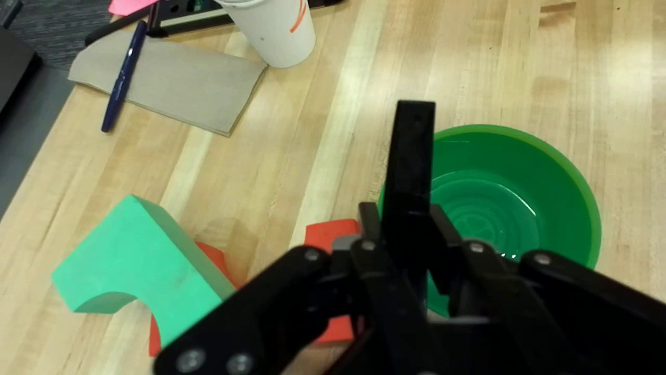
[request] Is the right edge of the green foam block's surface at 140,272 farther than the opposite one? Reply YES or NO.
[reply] NO
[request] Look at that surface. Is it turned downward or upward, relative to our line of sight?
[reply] upward
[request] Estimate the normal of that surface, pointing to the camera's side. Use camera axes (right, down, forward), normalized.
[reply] [-0.24, -0.34, -0.91]
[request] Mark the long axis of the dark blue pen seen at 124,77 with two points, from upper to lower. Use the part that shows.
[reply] 144,21 and 105,132
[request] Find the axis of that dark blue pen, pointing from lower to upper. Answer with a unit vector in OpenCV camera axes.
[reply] [0.12, -0.94, 0.32]
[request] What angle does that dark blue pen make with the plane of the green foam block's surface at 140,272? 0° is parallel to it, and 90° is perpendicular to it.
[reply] 0 deg
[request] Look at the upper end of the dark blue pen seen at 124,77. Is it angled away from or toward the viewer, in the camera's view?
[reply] away from the viewer
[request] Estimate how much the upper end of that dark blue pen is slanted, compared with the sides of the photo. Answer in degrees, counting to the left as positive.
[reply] -19
